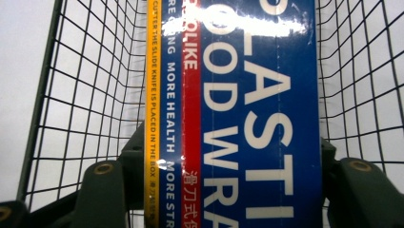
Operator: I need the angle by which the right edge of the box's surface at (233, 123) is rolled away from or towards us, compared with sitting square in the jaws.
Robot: away from us by 3 deg
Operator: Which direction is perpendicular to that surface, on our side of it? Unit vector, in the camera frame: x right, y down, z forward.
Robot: [0.05, -0.01, -1.00]
